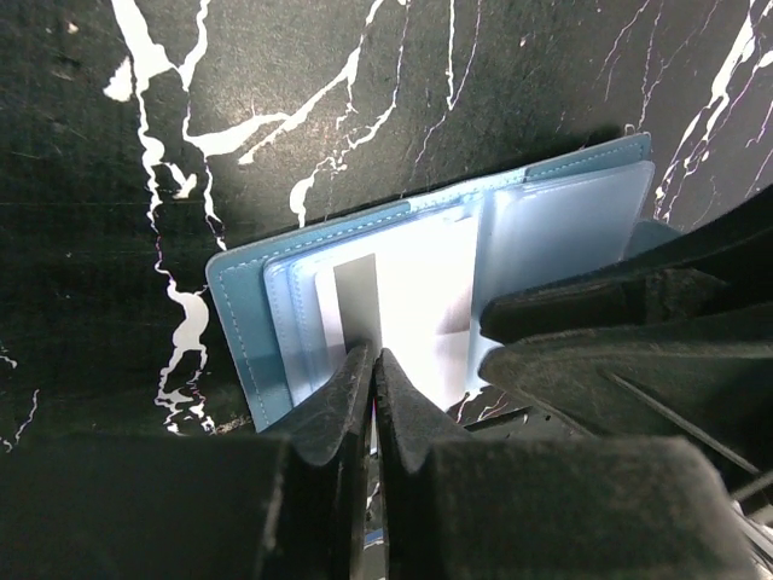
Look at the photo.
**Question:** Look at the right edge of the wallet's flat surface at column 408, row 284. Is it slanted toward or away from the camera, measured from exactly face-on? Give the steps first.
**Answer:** Normal (right, down, forward): (0.48, 0.48, -0.73)
Result: Away.

